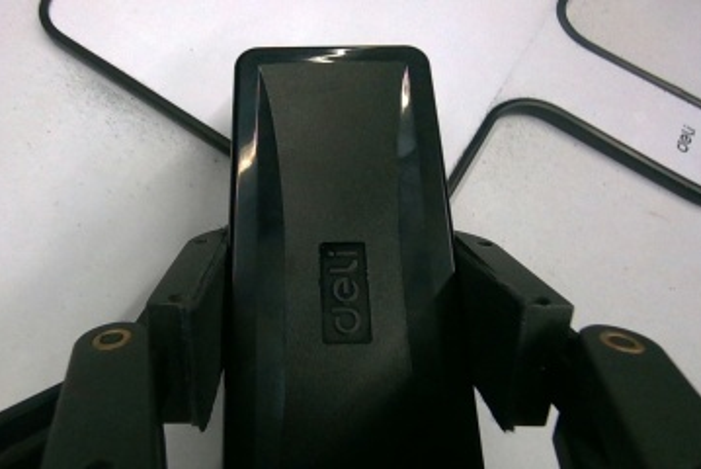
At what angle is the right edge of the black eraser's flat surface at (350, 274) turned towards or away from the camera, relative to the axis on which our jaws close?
Away by 2°

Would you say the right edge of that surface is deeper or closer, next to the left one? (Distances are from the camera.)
Deeper

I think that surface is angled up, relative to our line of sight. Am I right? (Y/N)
Y

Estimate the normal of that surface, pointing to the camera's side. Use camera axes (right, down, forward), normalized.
[0.15, -0.30, -0.94]

